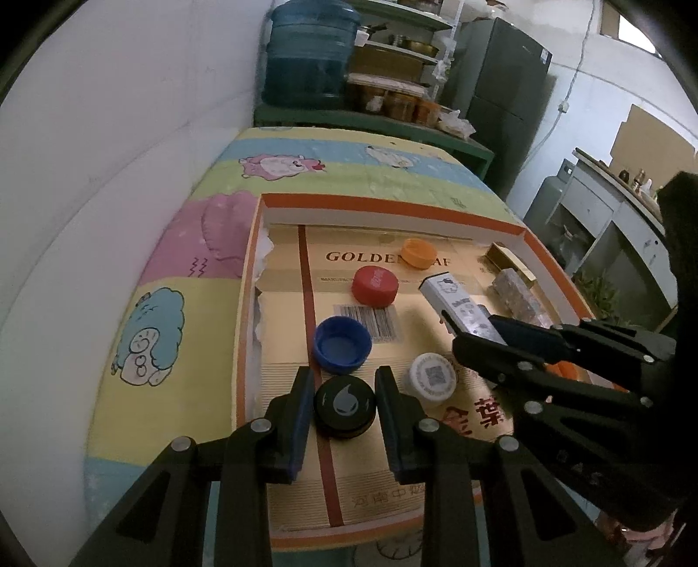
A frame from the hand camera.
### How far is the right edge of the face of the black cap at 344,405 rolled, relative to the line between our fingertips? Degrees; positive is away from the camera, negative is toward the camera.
-3

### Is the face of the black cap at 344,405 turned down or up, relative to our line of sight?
up

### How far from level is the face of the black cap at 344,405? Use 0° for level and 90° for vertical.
13°

